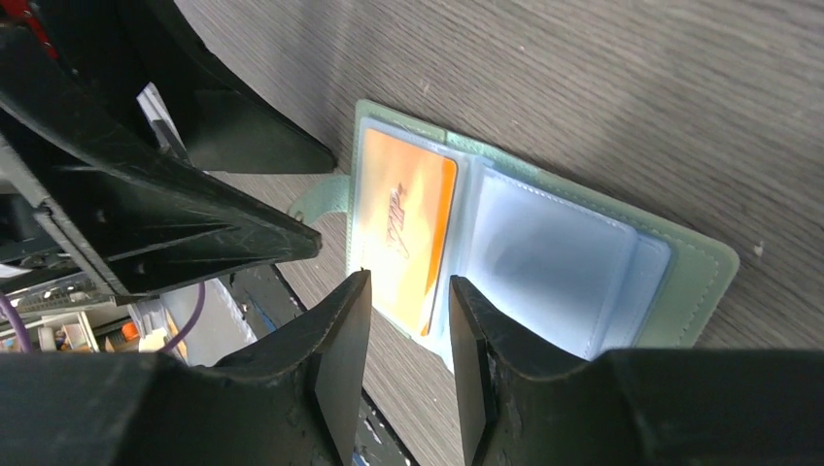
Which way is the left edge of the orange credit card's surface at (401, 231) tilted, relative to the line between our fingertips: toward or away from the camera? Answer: away from the camera
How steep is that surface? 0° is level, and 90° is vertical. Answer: 2 degrees
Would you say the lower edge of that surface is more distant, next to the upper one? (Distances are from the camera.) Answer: yes
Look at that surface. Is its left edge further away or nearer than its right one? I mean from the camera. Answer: further away
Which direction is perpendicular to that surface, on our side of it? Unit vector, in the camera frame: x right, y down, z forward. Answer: [-0.71, 0.23, -0.67]
